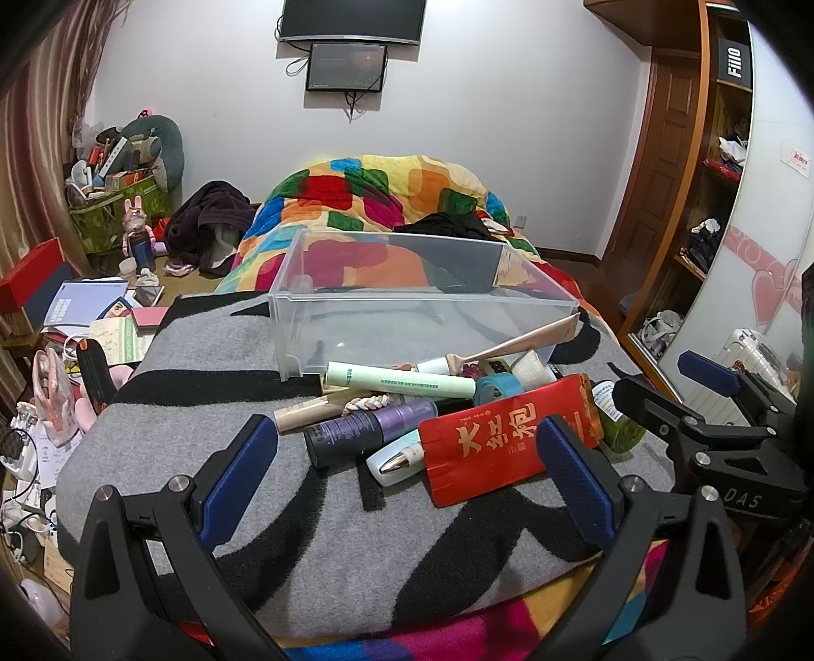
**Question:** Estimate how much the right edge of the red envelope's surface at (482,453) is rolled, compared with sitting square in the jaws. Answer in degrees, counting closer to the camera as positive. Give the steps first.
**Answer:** Normal (right, down, forward): x=0.19, y=-0.29, z=-0.94
Line between the fingertips: x=1.00, y=0.01, z=0.01
Result: -10

